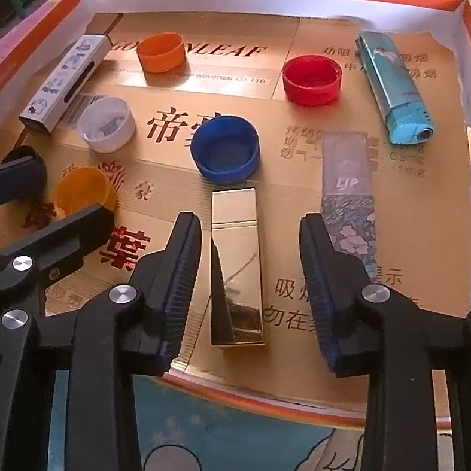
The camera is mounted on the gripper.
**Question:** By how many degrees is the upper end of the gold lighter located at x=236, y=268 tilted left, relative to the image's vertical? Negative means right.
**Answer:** 2

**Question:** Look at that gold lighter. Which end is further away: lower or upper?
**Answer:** upper

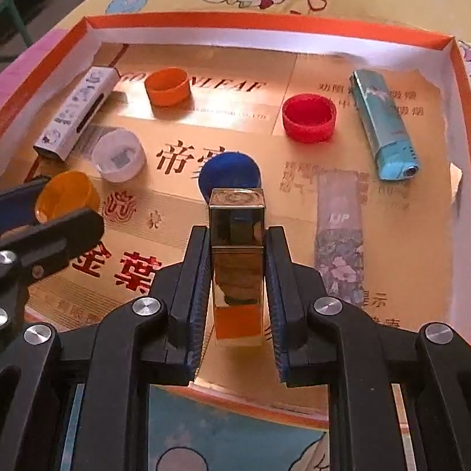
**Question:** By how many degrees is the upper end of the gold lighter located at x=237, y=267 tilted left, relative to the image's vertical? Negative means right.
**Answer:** 0

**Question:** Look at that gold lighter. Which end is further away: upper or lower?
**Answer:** lower

